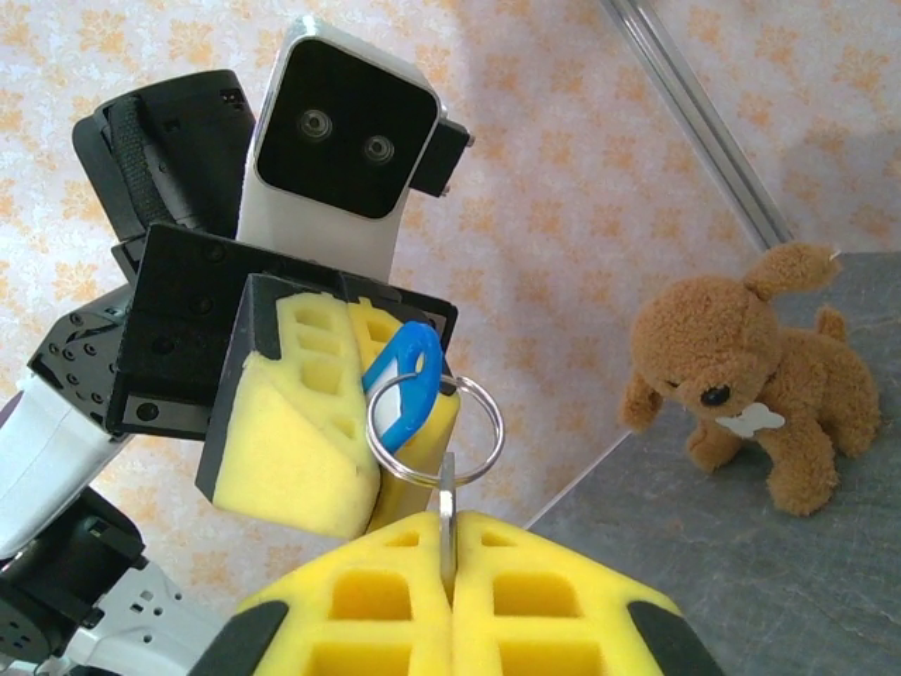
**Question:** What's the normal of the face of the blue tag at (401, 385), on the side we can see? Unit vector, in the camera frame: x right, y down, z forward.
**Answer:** (-0.84, -0.19, -0.50)

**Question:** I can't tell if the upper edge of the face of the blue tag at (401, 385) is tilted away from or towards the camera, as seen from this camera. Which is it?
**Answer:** away

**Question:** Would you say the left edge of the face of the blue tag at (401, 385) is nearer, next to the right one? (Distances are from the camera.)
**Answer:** nope

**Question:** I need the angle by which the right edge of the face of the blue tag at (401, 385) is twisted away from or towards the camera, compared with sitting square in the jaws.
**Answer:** 57 degrees towards

